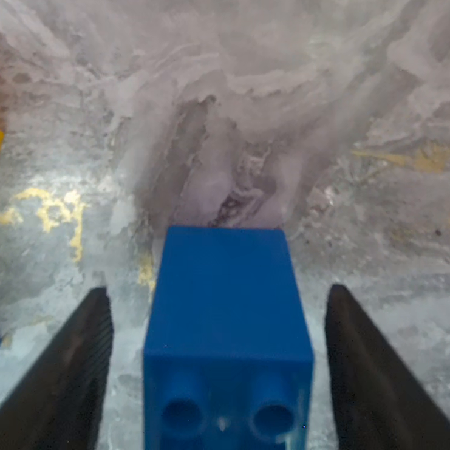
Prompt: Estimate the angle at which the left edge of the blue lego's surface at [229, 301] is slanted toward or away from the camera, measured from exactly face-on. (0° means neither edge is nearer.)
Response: Toward the camera by 5°

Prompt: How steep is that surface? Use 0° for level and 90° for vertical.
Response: 88°

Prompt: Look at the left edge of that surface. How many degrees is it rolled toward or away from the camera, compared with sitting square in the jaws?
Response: Toward the camera by 3°

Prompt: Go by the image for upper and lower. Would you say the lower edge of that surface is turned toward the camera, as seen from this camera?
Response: Yes

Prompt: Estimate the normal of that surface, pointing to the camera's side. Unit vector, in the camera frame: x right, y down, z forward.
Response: x=0.06, y=-0.83, z=-0.56

